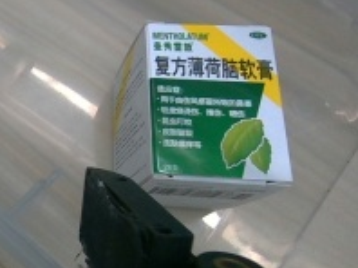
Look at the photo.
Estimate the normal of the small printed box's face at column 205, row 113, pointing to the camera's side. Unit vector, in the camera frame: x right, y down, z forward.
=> x=0.38, y=-0.38, z=-0.84
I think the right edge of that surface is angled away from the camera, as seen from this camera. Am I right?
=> Yes.
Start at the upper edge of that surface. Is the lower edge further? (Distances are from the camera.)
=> No.
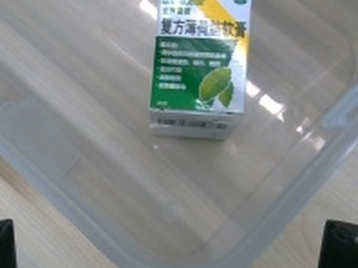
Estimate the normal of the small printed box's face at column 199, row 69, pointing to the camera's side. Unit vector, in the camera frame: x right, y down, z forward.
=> x=0.04, y=-0.28, z=-0.96
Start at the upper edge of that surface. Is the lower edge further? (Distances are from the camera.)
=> No.
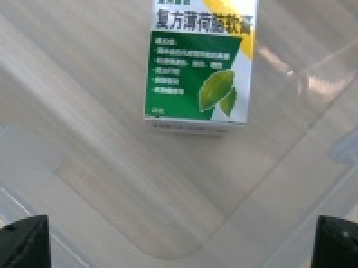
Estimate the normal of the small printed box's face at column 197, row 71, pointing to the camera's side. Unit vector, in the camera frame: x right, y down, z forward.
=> x=0.06, y=-0.14, z=-0.99
